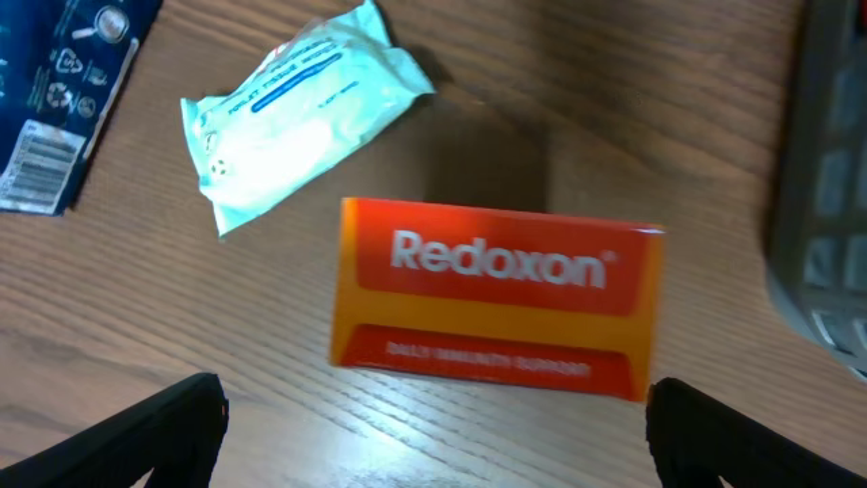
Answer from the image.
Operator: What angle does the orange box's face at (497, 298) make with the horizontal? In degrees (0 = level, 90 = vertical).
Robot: 1°
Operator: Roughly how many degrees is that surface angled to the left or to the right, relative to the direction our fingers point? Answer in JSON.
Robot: {"direction": "left", "degrees": 5}
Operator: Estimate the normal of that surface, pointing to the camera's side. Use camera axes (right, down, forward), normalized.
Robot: [-0.08, -0.02, -1.00]
